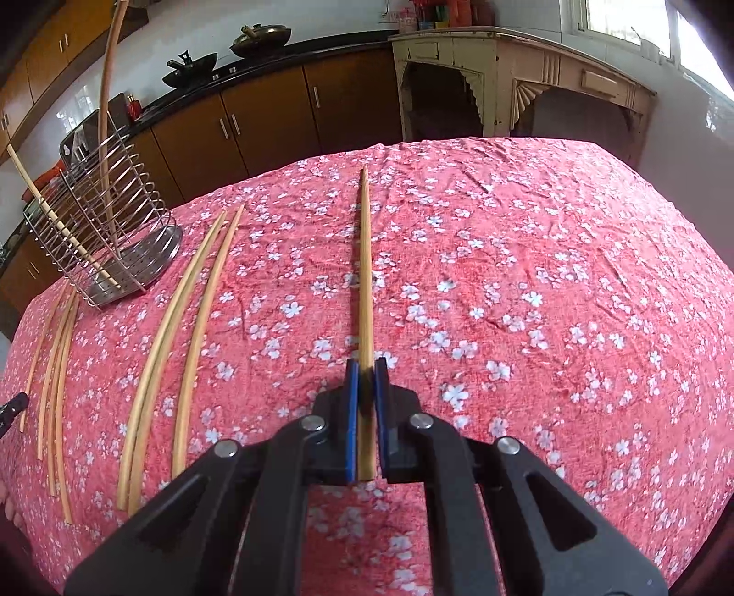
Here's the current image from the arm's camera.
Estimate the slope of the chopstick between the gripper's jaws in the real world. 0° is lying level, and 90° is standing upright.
1 deg.
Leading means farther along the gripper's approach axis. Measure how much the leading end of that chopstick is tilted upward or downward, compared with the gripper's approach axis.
Upward by 35 deg.
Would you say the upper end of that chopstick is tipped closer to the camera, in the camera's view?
No.
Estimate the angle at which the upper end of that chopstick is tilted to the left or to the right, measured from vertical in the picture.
0 deg.
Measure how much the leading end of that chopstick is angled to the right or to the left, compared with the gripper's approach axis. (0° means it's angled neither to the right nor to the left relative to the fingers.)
0 deg.
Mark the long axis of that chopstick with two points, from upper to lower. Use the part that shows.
(365, 166) and (366, 481)
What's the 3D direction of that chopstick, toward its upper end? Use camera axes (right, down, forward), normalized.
x=0.00, y=-0.77, z=0.64
